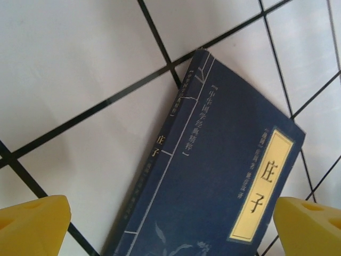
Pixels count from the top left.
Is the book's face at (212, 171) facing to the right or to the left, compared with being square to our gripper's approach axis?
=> Right.
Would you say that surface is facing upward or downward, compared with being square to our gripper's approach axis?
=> Up.
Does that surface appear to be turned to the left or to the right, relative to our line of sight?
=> Right.
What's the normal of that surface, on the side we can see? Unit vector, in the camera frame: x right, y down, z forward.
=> [0.47, 0.11, -0.87]
